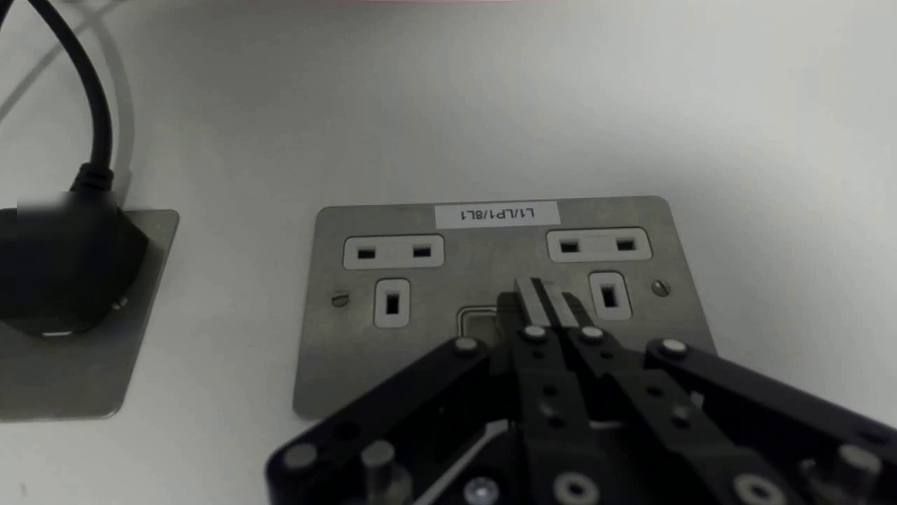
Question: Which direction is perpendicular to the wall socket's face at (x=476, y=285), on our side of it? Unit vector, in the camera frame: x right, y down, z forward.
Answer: x=-0.01, y=-0.51, z=-0.86

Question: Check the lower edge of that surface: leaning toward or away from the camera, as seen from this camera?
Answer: toward

